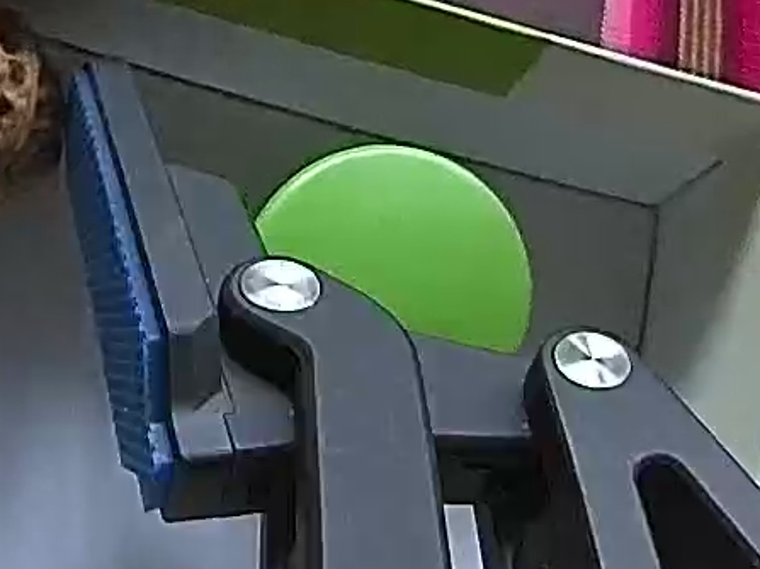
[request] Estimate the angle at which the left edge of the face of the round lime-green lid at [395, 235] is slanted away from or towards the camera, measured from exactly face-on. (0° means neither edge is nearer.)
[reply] Towards by 16°.
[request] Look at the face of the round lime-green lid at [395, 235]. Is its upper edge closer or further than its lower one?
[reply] Further.
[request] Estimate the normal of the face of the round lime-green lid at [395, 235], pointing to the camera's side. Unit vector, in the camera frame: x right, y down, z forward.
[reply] (0.26, -0.23, -0.94)
